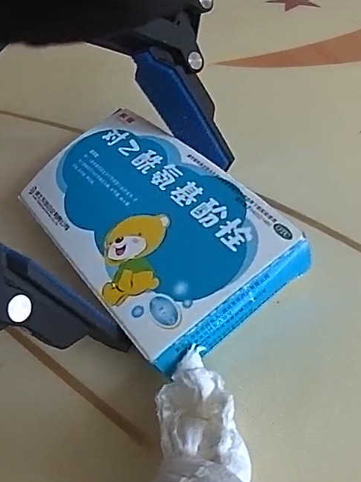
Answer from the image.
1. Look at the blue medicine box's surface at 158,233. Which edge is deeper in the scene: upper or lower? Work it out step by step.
Normal (right, down, forward): x=-0.25, y=-0.53, z=-0.81
Result: upper
